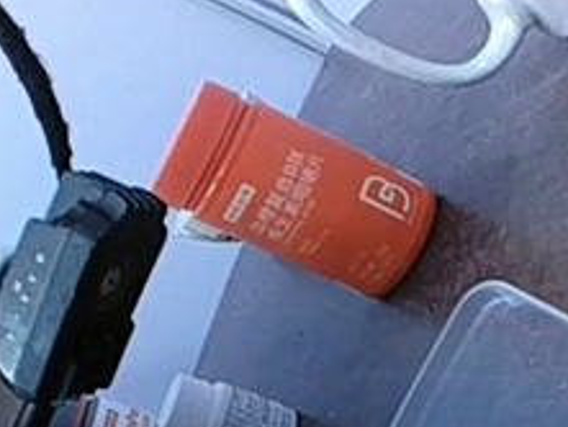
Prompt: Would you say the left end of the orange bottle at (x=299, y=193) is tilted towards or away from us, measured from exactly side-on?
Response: Towards us.

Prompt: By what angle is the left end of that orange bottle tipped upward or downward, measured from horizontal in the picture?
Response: Upward by 27 degrees.

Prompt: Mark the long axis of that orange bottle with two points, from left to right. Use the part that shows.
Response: (x=178, y=135) and (x=419, y=255)

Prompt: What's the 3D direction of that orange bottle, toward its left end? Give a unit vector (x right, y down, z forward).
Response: [-0.88, -0.45, -0.16]

